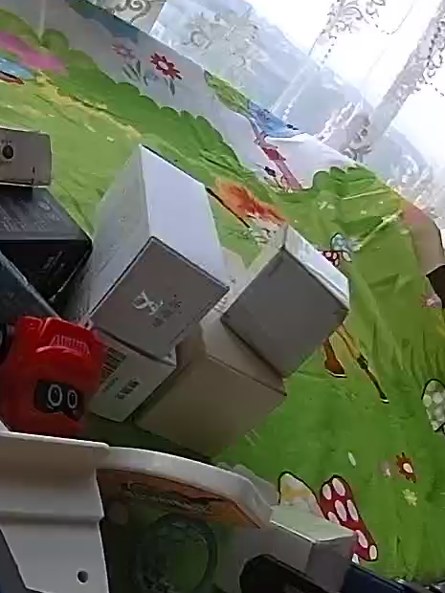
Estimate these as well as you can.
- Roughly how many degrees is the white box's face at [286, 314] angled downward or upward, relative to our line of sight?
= 26 deg downward
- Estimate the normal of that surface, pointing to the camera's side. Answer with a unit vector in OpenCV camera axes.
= x=-0.20, y=0.42, z=-0.89
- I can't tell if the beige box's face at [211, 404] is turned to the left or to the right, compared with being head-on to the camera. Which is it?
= to the right
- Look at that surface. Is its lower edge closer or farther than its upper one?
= farther
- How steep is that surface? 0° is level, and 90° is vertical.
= 90 deg
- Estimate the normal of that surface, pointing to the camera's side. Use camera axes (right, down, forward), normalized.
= x=0.21, y=0.63, z=-0.75
